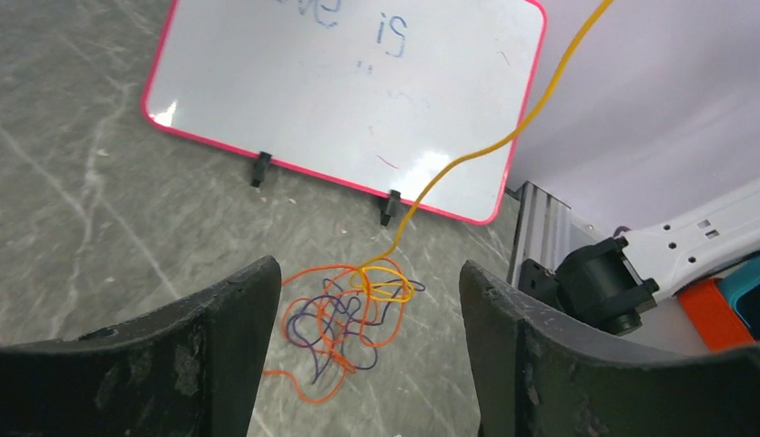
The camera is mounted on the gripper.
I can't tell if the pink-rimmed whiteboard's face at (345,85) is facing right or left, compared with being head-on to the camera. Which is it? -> Right
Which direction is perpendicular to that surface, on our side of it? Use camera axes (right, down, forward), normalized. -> (0.22, 0.03, -0.98)
